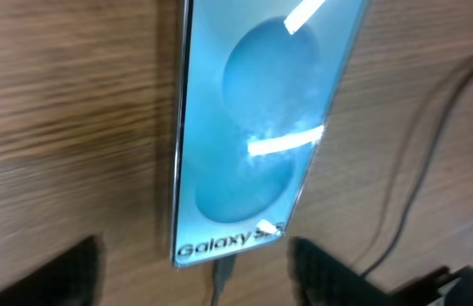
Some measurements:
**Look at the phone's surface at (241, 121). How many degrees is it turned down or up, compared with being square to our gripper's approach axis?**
down by 8 degrees

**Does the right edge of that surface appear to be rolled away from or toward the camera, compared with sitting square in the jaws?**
away

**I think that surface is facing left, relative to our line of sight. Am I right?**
no

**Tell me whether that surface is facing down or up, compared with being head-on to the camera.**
down

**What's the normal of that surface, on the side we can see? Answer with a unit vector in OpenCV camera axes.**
(0.45, 0.52, -0.73)

